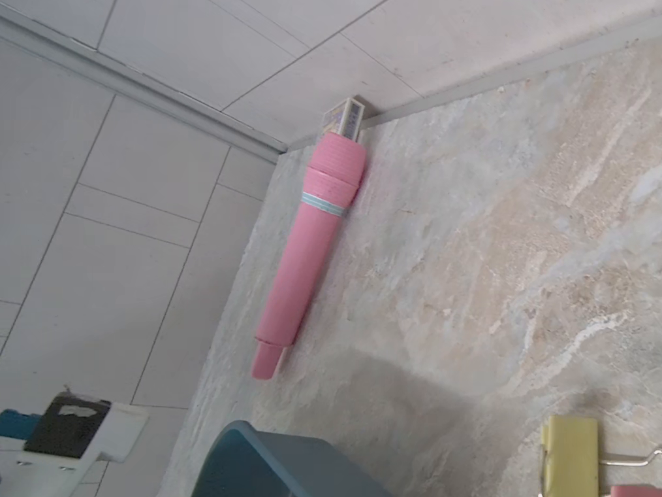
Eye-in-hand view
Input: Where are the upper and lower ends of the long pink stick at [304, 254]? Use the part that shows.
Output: [346, 138] and [260, 379]
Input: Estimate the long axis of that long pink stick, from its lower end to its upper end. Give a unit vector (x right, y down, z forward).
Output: [0.32, -0.94, -0.13]
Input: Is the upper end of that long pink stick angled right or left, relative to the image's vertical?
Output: right
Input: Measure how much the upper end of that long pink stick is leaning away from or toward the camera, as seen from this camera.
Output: 9° toward
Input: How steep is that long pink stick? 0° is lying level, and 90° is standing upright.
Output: 3°
